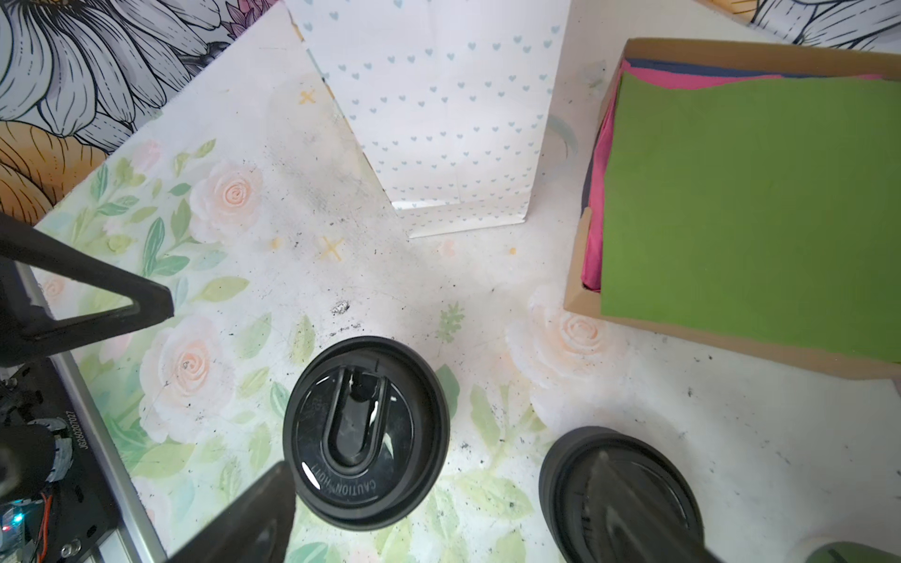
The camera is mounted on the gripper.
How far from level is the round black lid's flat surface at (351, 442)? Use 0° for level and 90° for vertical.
2 degrees.
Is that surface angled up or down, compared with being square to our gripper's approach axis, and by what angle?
Up by 39 degrees.
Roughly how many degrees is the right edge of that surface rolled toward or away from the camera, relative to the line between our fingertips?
Toward by 9 degrees.
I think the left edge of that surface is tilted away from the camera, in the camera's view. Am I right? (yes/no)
Yes.
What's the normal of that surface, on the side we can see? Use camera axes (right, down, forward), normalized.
[-0.12, -0.26, -0.96]
